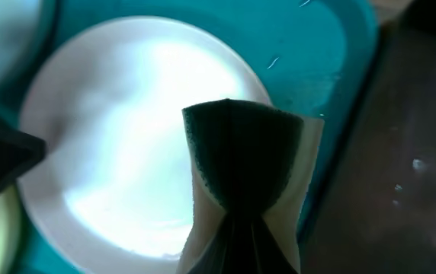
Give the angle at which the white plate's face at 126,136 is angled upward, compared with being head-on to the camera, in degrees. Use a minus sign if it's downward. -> -5
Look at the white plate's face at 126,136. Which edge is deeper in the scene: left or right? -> Left.
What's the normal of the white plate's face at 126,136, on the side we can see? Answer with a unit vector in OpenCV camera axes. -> x=-0.18, y=0.08, z=-0.98
